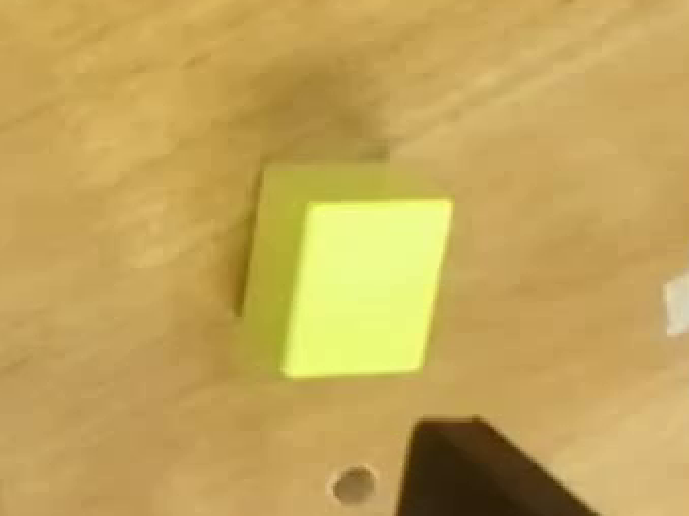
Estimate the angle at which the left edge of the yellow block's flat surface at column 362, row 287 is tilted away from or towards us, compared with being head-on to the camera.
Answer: Towards by 28°.
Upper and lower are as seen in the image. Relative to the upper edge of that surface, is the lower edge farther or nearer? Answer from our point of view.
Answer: Farther.
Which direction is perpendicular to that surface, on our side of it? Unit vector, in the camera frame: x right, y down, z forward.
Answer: (0.43, 0.34, -0.84)
